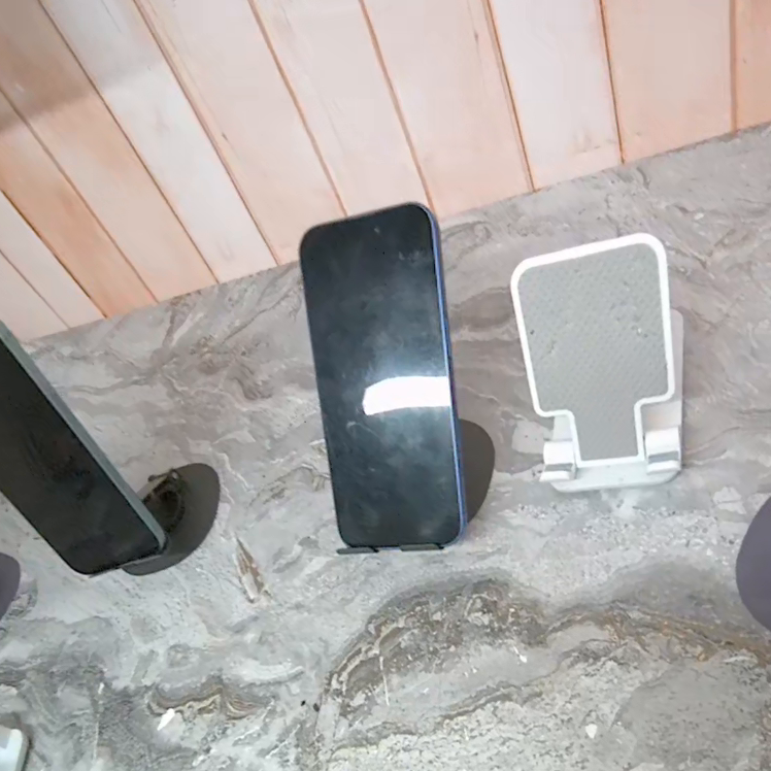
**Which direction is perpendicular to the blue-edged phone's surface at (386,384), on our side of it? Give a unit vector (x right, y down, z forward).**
(-0.42, 0.02, -0.91)

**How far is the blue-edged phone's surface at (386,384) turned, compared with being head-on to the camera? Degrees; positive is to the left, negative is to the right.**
25

